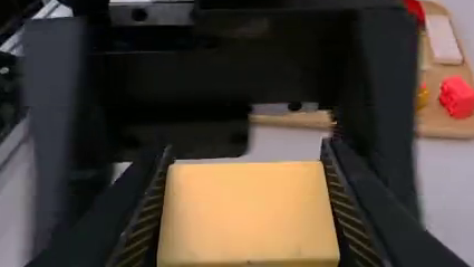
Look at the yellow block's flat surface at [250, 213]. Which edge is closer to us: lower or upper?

lower

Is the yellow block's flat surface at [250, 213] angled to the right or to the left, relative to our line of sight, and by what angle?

2° right

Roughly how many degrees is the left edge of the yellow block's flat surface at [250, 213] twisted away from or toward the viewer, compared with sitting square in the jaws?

3° toward

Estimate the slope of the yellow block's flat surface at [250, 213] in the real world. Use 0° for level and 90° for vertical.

18°

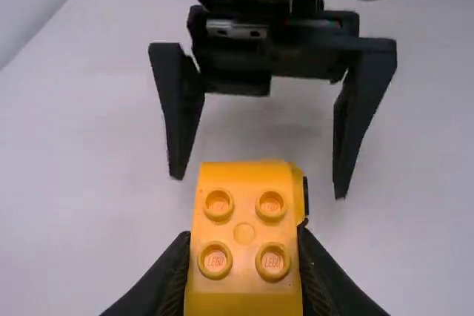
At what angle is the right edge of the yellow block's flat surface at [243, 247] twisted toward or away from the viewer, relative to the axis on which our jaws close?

0°

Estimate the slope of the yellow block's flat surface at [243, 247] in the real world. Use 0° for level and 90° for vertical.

11°

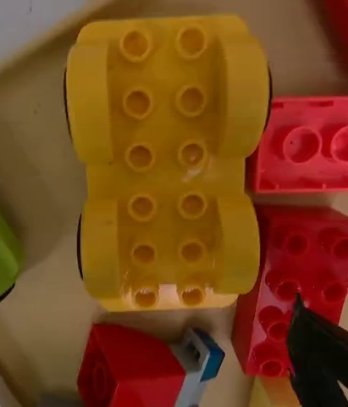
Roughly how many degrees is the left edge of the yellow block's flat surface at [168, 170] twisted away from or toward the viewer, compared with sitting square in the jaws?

2° away

